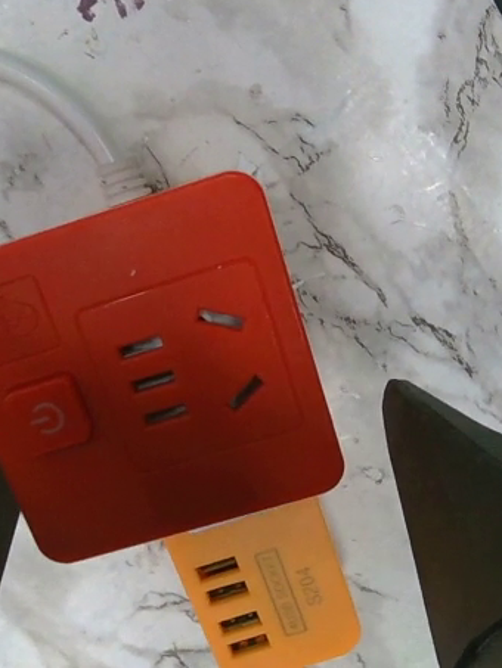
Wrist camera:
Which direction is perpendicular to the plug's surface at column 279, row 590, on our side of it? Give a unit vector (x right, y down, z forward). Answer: x=0.02, y=0.28, z=-0.96
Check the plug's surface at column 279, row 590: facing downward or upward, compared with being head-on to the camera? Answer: down
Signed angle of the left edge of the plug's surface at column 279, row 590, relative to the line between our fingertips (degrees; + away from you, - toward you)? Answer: 0
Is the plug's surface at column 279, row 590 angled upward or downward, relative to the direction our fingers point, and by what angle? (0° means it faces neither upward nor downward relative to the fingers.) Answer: 35° up
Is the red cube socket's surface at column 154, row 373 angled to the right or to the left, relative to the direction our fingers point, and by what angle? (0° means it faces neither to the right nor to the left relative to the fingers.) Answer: 1° right
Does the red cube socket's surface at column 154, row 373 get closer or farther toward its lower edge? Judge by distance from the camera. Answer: farther
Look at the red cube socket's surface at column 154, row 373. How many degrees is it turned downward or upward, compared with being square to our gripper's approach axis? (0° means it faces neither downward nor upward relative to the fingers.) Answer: 36° up
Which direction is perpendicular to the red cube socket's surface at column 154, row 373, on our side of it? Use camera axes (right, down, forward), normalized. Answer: x=0.03, y=0.27, z=-0.96
